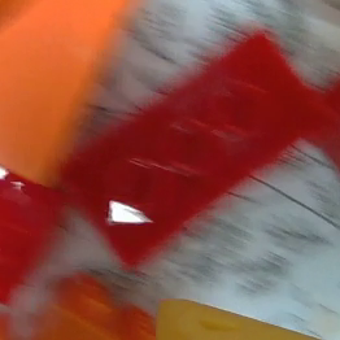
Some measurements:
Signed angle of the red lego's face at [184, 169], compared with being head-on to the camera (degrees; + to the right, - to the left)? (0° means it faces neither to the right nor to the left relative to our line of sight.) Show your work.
Normal (right, down, forward): [0.19, 0.04, -0.98]
Result: 13
